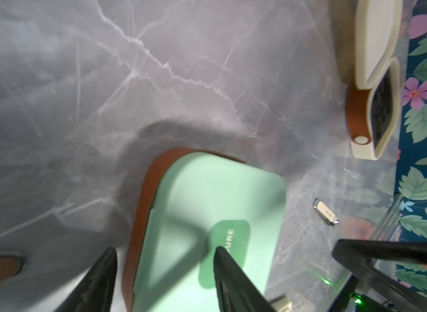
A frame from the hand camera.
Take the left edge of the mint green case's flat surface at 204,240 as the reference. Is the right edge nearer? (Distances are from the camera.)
No.

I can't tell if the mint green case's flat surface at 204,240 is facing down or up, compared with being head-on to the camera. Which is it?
Down.

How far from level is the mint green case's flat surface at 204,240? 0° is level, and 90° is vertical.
2 degrees.

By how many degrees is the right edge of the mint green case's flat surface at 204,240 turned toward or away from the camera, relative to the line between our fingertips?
26 degrees away from the camera.

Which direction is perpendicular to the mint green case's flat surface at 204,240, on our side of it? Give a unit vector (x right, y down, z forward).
[0.65, 0.14, -0.75]

